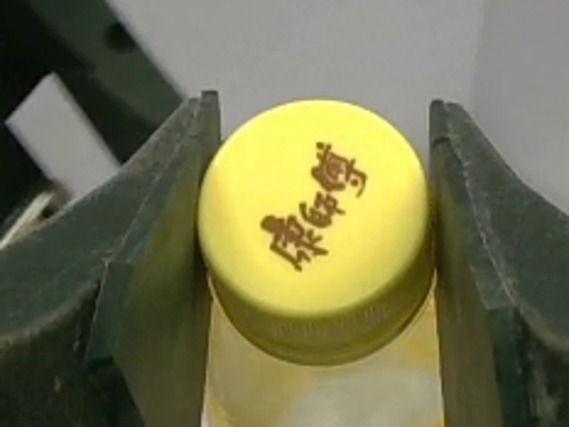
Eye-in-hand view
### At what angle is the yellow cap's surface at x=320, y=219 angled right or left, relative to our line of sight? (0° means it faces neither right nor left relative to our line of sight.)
2 deg left

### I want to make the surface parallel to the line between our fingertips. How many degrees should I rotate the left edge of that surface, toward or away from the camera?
turn it 2 deg away from the camera

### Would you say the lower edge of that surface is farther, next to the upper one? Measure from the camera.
no

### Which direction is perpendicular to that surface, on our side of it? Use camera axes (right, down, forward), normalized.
[-0.07, -0.36, -0.93]

